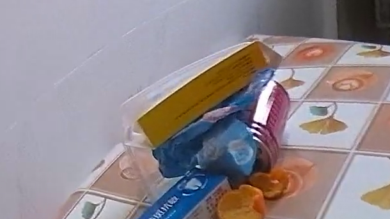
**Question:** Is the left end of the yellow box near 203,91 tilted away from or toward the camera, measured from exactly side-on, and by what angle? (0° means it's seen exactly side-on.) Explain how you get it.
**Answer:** Ends: left 146,137; right 265,50
Axis, right to left (right, down, forward): (-0.82, 0.57, 0.06)
Result: 1° away

